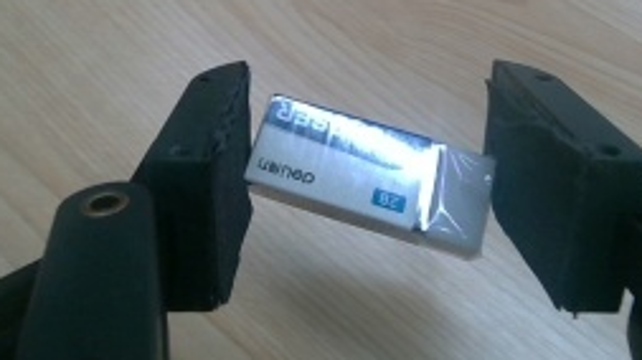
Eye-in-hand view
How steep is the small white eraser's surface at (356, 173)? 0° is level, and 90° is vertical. 2 degrees
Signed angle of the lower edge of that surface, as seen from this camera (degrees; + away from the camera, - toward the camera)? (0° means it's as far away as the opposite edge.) -19
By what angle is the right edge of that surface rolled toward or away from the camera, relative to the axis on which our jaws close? 5 degrees toward
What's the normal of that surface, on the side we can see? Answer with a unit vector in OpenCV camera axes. (-0.07, -0.31, -0.95)
